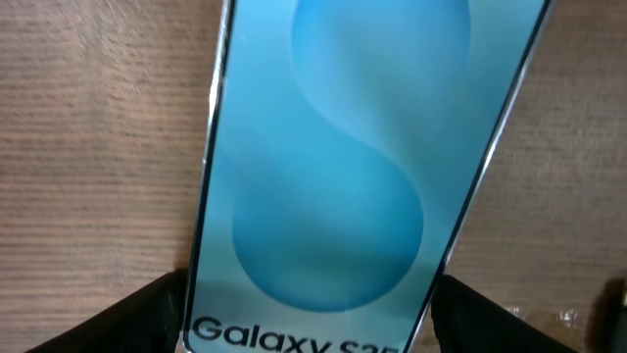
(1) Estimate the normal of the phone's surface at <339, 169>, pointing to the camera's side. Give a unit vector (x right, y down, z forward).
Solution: x=0.06, y=0.27, z=-0.96
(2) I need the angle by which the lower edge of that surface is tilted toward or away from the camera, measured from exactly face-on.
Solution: 14° away.
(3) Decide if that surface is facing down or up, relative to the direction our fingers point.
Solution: Up.
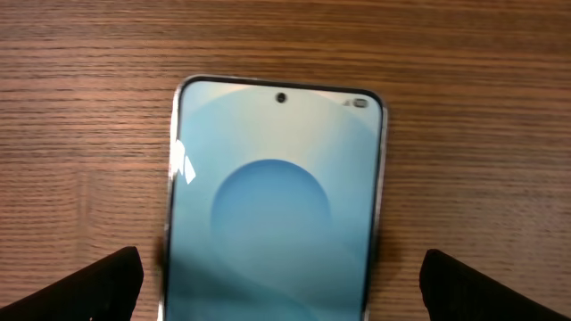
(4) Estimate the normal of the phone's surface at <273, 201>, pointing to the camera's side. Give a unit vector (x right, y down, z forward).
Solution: x=0.00, y=0.03, z=-1.00
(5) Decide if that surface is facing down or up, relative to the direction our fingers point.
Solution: Up.
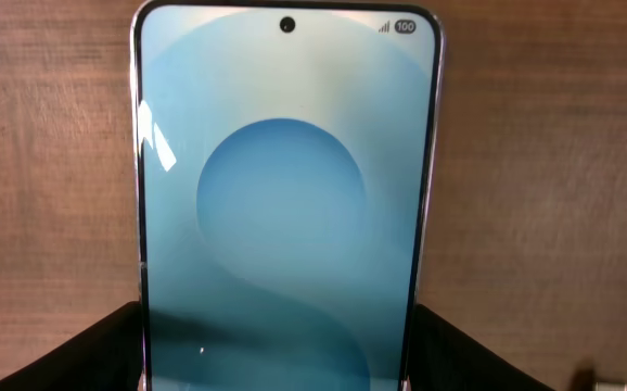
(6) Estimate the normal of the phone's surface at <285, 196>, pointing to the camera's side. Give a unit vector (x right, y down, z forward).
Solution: x=0.12, y=0.16, z=-0.98
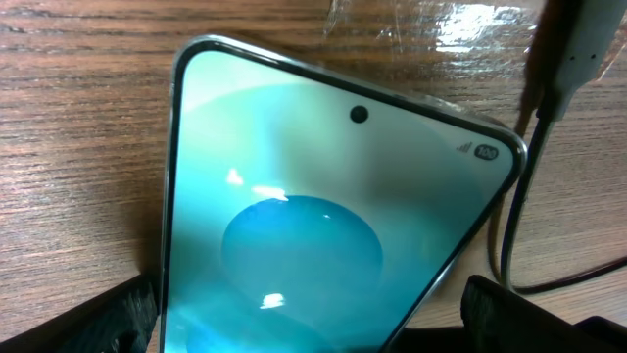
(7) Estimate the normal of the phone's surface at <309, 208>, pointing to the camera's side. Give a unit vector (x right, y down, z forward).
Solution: x=0.18, y=0.51, z=-0.84
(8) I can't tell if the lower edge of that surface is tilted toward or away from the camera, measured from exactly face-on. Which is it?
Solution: Away.
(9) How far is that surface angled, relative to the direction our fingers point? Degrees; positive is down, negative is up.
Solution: 5
